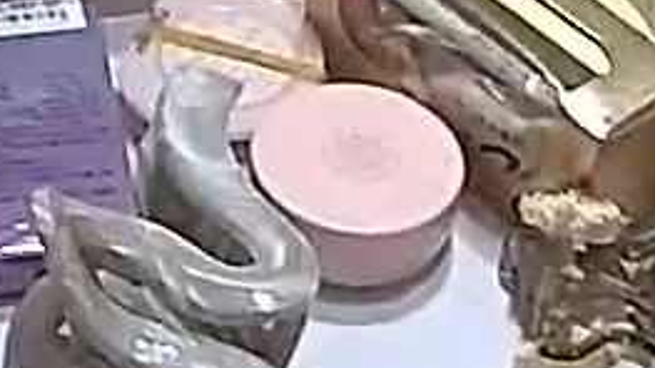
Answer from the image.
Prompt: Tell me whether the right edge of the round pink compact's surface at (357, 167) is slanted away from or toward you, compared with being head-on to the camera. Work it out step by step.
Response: Normal (right, down, forward): [0.11, -0.66, -0.74]
Result: Away

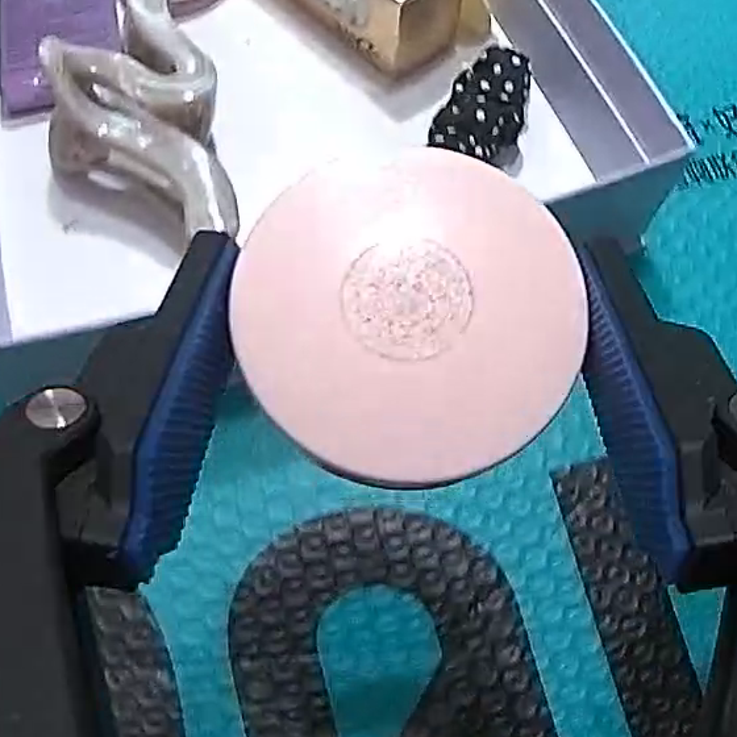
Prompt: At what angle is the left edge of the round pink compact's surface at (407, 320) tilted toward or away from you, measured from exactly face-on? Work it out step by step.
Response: Normal (right, down, forward): [0.04, -0.20, -0.98]
Result: Toward by 5°

